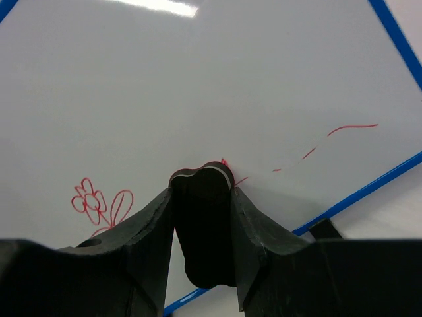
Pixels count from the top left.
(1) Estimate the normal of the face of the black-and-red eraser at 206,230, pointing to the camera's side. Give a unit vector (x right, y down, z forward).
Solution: x=-0.16, y=0.16, z=-0.97
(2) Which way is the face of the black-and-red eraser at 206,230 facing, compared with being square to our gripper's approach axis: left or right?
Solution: left
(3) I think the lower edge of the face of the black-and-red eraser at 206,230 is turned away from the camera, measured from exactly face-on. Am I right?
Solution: yes
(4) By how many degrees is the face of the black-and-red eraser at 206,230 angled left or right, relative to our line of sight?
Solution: 11 deg left
